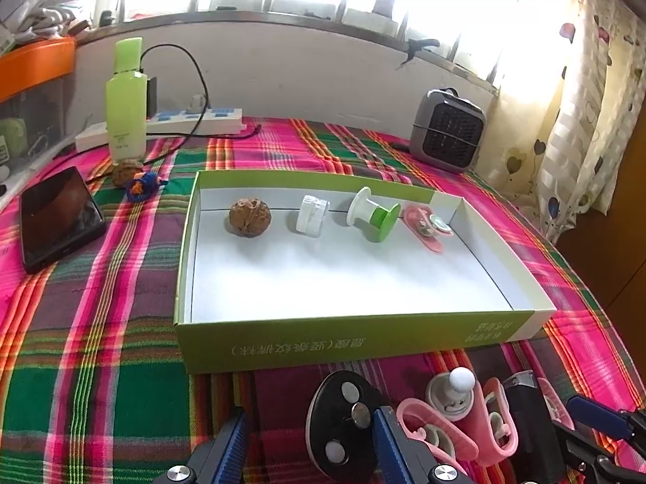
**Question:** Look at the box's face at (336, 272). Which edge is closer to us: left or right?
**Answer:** The left edge.

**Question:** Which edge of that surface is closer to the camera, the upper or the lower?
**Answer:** The lower edge.

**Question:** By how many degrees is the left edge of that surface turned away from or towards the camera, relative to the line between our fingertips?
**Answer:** 10 degrees towards the camera.

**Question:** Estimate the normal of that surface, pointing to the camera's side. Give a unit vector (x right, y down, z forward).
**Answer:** x=0.21, y=-0.79, z=-0.57

